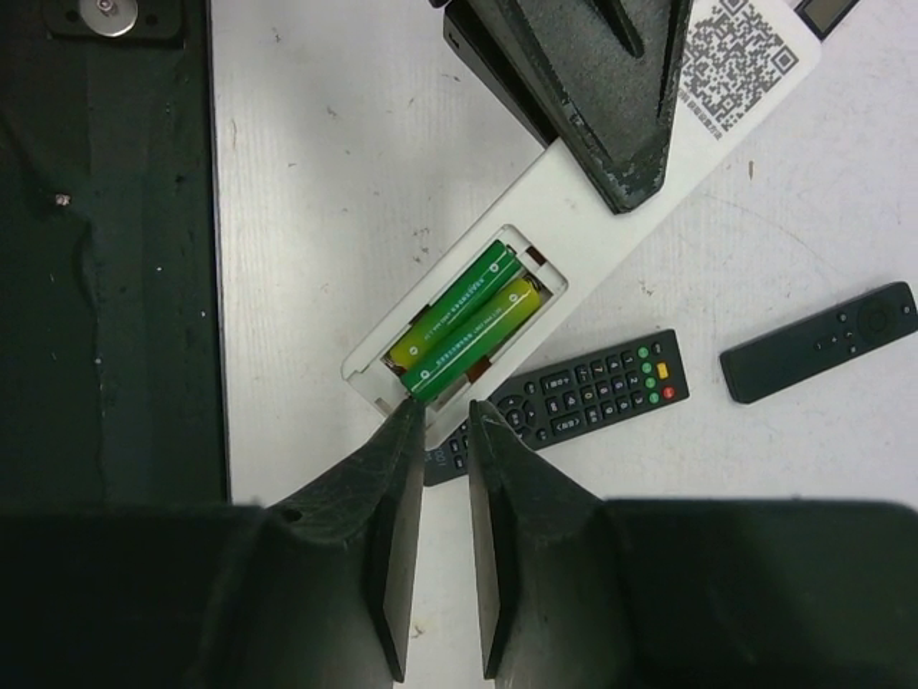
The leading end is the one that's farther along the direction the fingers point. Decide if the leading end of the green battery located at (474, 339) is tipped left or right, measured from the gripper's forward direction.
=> Right.
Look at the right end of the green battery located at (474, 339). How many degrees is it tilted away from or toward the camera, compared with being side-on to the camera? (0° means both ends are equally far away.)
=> 0 degrees.
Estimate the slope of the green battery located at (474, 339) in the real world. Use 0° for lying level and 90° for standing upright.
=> 9 degrees.
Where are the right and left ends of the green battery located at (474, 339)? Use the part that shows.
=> (538, 285) and (411, 393)
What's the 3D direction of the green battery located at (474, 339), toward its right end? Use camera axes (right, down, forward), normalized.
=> (0.76, -0.65, -0.03)
